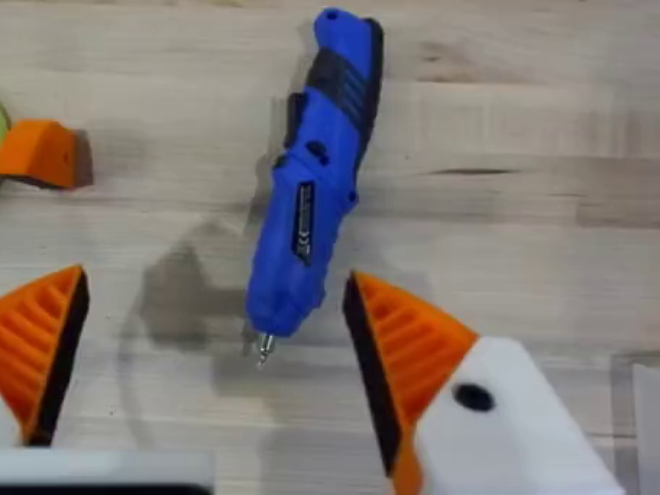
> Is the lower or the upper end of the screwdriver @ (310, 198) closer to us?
Lower.
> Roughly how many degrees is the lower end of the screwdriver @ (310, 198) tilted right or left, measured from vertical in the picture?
Left by 16°.
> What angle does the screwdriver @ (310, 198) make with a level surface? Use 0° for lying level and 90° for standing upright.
3°.
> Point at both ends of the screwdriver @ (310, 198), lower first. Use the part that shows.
(262, 366) and (363, 13)
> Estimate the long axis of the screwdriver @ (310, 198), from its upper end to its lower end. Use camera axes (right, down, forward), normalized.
[-0.27, 0.96, -0.08]
